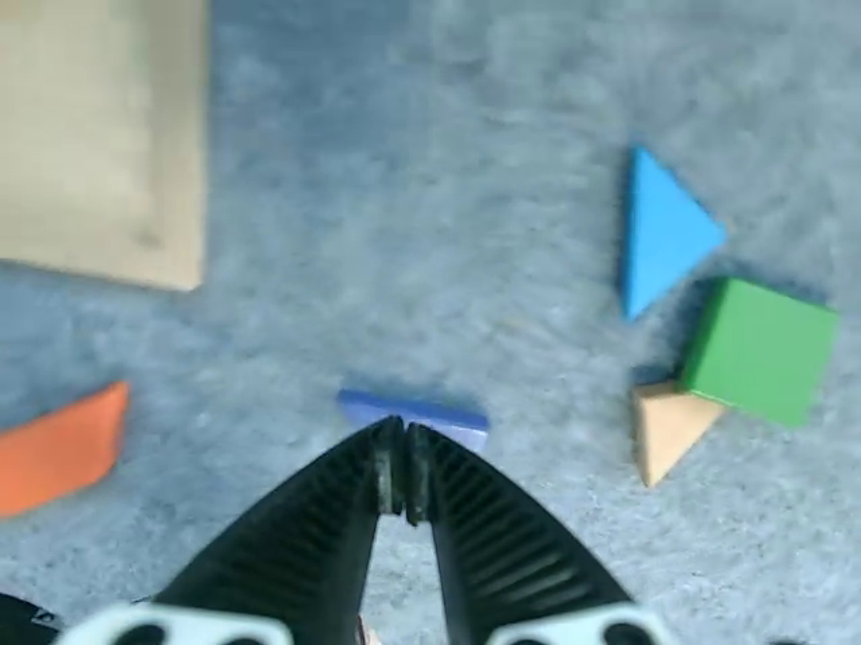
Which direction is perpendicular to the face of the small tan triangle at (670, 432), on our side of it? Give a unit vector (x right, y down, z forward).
(-0.01, 0.40, -0.92)

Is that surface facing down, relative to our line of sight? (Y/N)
Y

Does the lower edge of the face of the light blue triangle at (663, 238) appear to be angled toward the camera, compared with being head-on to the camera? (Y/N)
N

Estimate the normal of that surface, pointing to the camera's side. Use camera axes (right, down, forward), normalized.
(-0.07, 0.37, -0.92)

